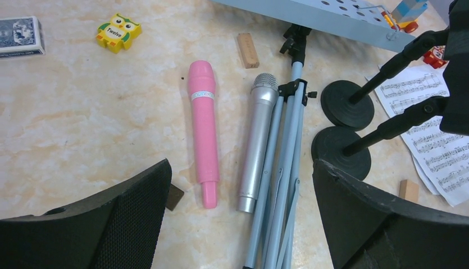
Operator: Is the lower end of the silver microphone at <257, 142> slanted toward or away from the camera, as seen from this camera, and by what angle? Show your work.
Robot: Ends: lower <245, 212>; upper <267, 73>
Axis, upper to lower (right, down, forward): x=-0.18, y=0.92, z=-0.34
Result: toward the camera by 21 degrees
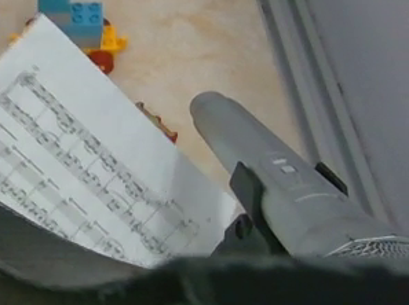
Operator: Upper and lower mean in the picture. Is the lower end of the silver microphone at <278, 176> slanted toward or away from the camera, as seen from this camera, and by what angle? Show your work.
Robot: Ends: lower <374, 274>; upper <199, 94>
Axis, upper to lower (right, down, forward): x=0.27, y=0.42, z=-0.87
Result: toward the camera by 58 degrees
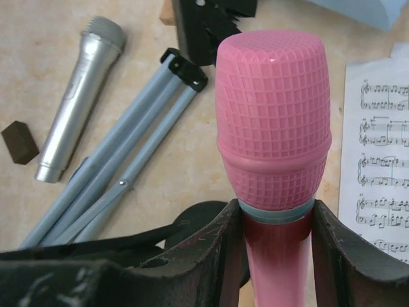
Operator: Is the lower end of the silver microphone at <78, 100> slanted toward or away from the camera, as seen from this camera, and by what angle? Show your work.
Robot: Ends: lower <44, 181>; upper <112, 21>
Axis, upper to lower (right, down, forward): x=-0.36, y=0.93, z=0.00
Result: toward the camera by 1 degree
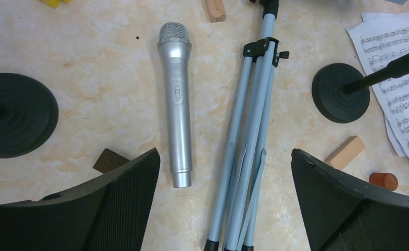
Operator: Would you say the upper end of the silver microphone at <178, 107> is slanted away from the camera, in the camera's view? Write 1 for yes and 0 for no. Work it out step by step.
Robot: Ends: upper <173, 22>; lower <182, 187>
Axis, lower to upper (right, down, forward): x=-0.06, y=-0.99, z=0.10
Result: 1
